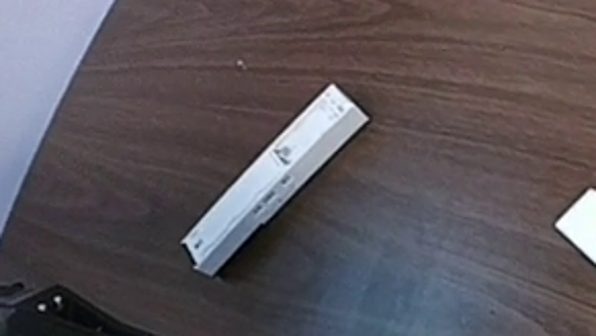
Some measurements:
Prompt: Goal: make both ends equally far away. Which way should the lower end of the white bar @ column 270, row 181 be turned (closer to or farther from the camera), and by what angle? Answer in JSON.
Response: {"turn": "closer", "degrees": 7}

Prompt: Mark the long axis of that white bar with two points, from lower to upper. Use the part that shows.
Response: column 192, row 264 and column 352, row 102

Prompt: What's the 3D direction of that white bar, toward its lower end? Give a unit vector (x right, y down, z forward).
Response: (-0.71, 0.70, 0.08)

